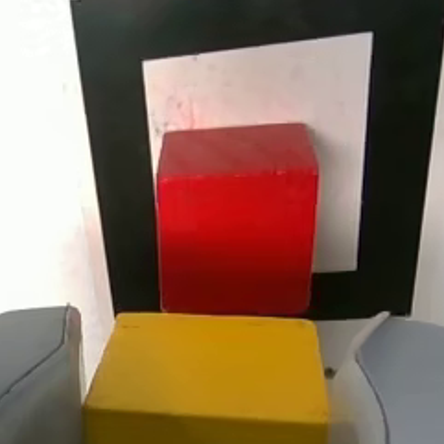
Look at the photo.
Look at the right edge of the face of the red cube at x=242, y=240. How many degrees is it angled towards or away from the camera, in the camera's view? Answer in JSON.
{"direction": "away", "degrees": 2}
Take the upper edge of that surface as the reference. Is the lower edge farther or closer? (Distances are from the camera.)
farther
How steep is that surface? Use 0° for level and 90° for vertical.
2°
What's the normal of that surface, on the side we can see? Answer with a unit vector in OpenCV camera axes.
[0.01, 0.36, -0.93]
